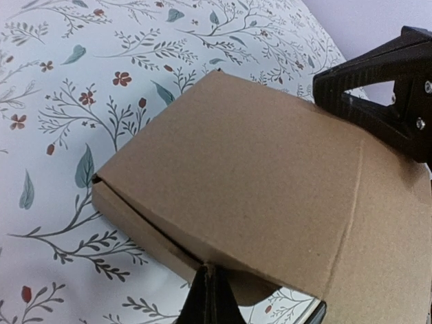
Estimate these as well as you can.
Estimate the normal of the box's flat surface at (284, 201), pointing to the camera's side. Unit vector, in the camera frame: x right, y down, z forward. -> x=0.00, y=-0.61, z=-0.79
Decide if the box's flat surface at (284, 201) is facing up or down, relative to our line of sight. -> Up.
